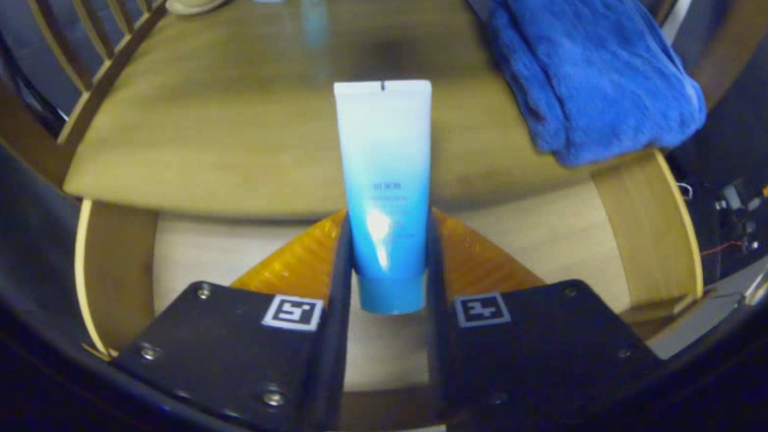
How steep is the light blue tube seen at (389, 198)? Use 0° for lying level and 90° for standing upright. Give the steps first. Ends: upper (389, 80); lower (390, 314)
Axis, lower to upper (right, down, forward): [-0.01, -0.92, -0.40]
Up: [0.04, -0.31, -0.95]
Result: 42 degrees
